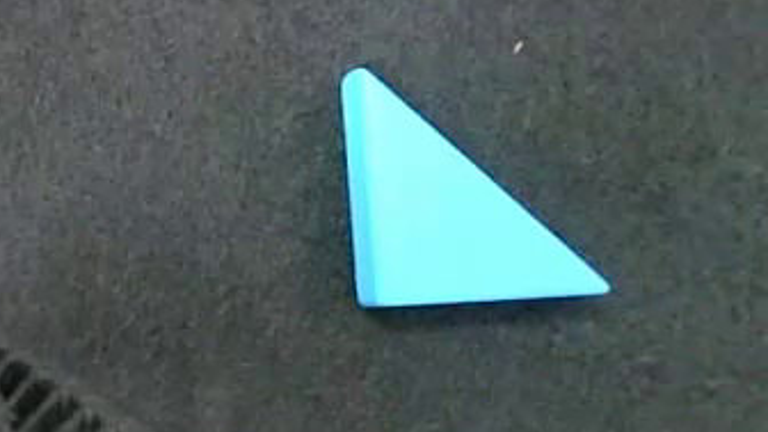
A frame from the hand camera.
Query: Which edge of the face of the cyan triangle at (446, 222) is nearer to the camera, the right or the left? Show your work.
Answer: Normal (right, down, forward): x=0.37, y=-0.09, z=-0.92
Result: Left
